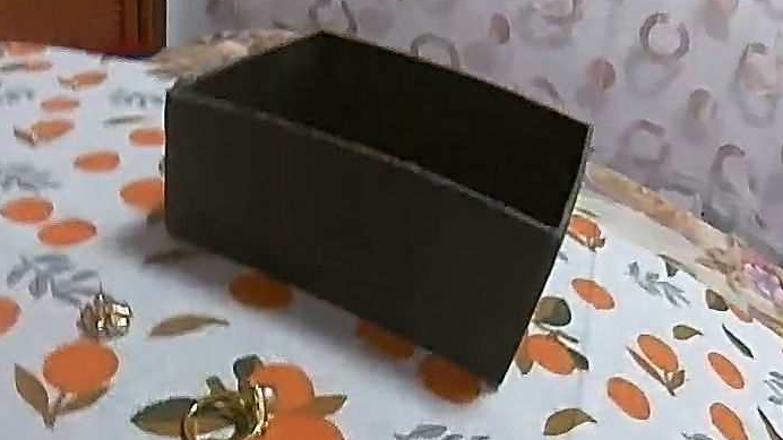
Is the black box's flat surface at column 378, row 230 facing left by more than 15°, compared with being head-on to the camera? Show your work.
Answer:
Normal (right, down, forward): [-0.35, 0.39, -0.85]
Result: Yes.
